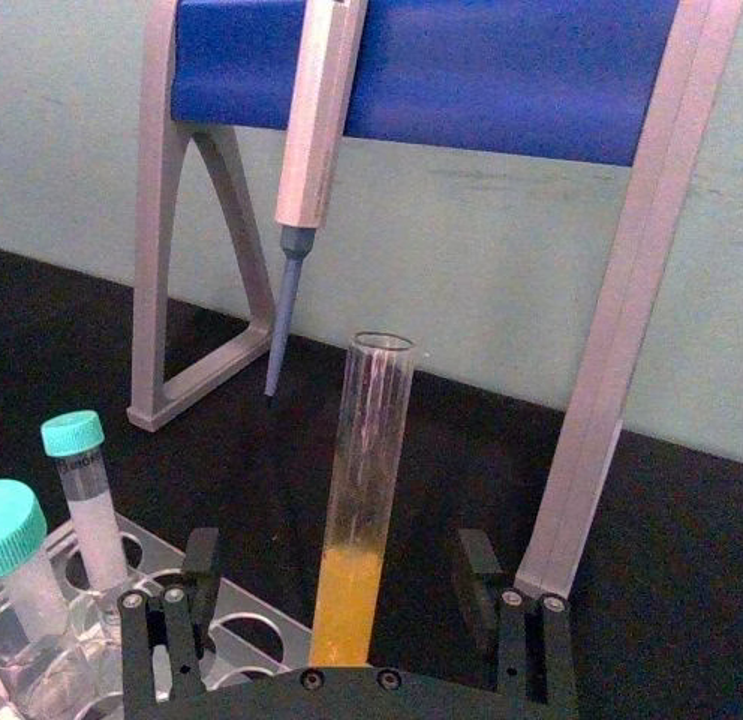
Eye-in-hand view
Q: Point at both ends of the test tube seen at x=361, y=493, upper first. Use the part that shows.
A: x=385, y=333 and x=333, y=669
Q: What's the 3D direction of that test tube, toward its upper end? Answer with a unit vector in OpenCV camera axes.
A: (0.14, -0.95, -0.29)
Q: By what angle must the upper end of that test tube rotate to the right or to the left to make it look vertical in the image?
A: turn it 9 deg left
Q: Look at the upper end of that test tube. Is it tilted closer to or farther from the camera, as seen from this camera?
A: closer
